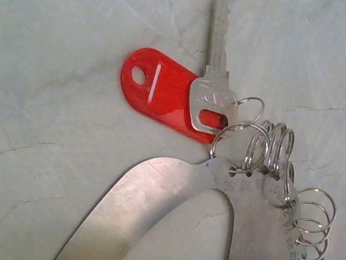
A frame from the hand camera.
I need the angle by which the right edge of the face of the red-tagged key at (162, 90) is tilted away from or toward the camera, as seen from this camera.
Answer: 32° away
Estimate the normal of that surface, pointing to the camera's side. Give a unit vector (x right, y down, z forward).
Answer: x=0.55, y=-0.06, z=-0.83
